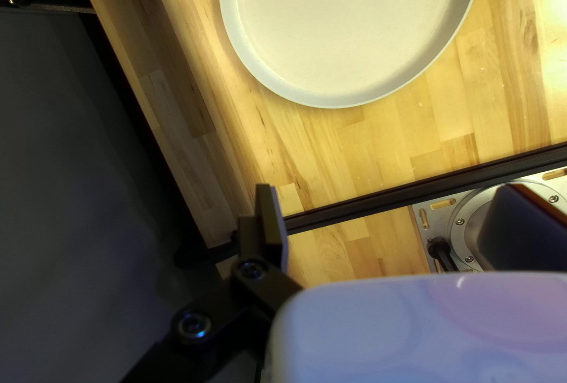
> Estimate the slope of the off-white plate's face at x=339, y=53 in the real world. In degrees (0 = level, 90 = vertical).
1 deg
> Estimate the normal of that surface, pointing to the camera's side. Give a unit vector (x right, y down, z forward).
x=-0.06, y=0.39, z=-0.92
